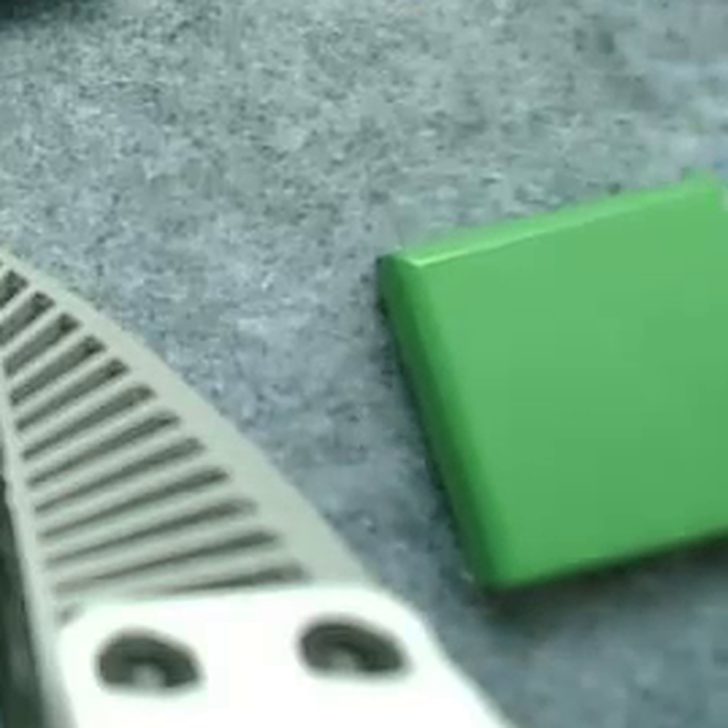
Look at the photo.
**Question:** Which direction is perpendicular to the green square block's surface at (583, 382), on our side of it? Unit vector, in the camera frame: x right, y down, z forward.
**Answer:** x=0.27, y=0.03, z=-0.96

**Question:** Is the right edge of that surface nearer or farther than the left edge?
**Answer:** farther

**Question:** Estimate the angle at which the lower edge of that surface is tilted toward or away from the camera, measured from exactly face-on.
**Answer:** away from the camera by 2°

